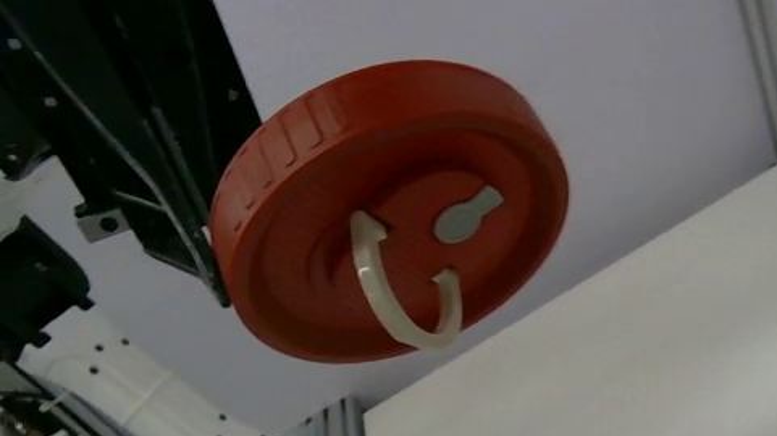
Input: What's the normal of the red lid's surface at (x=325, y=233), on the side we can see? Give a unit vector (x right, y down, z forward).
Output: (0.29, 0.68, -0.67)
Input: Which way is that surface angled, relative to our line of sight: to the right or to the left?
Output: To the right
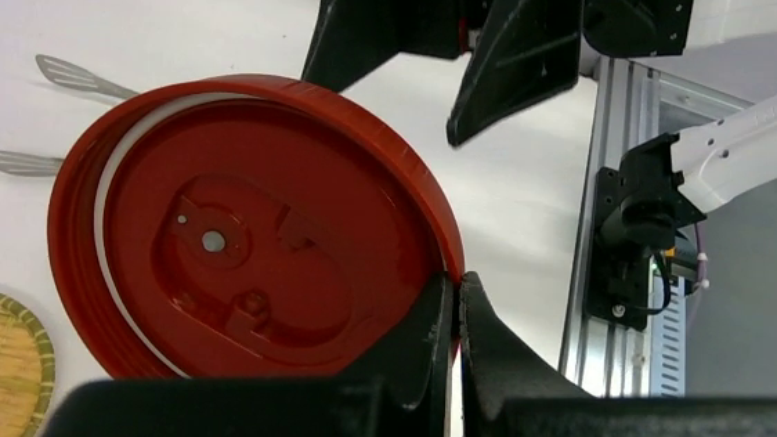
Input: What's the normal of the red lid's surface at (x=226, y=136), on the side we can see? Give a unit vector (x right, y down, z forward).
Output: (-0.24, 0.38, -0.89)
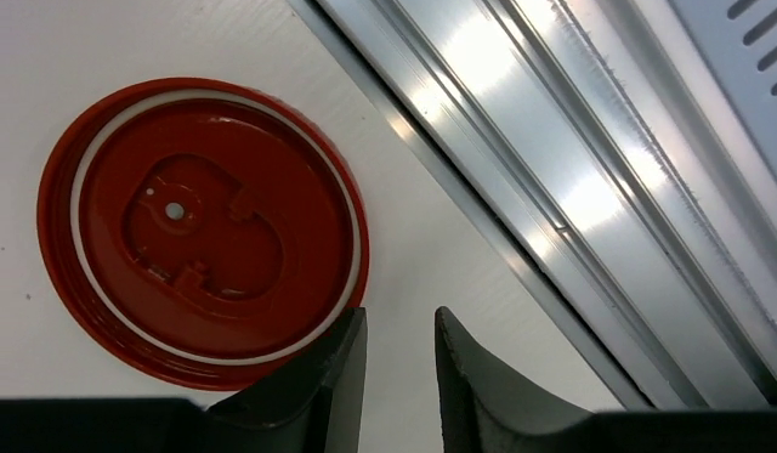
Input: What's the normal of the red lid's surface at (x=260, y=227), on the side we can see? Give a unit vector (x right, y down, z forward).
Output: (0.03, 0.26, -0.97)
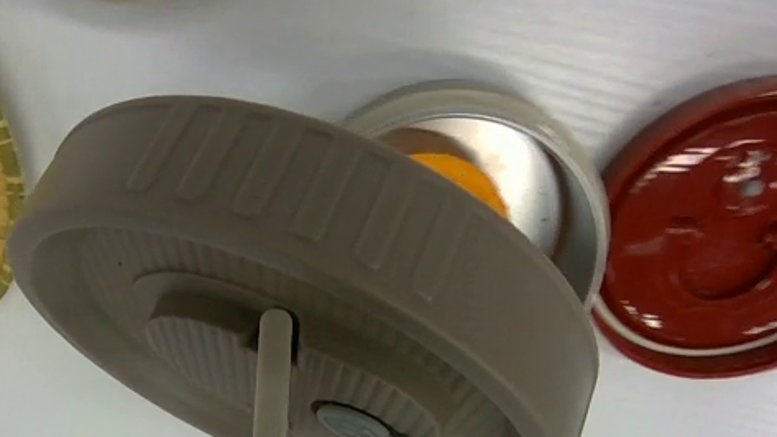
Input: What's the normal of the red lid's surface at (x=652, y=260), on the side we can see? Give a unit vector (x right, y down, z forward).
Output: (0.07, 0.31, -0.95)
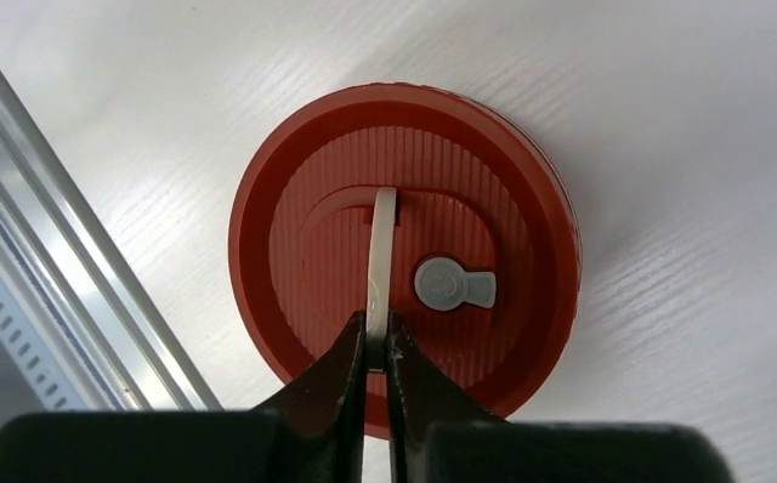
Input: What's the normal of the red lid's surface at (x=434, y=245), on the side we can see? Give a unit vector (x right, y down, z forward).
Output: (-0.33, 0.13, -0.93)
